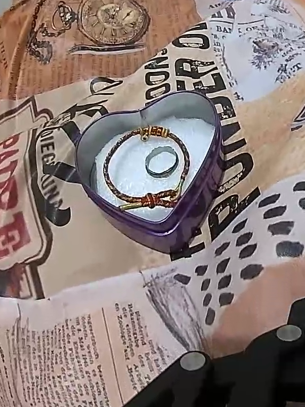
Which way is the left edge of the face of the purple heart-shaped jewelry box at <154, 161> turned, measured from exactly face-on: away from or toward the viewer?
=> Away from the viewer.
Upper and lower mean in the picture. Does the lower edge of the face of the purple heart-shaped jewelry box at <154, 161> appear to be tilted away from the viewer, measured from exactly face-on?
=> No.
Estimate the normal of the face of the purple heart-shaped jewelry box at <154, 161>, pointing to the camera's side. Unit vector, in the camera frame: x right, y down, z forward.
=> [-0.26, -0.53, -0.81]
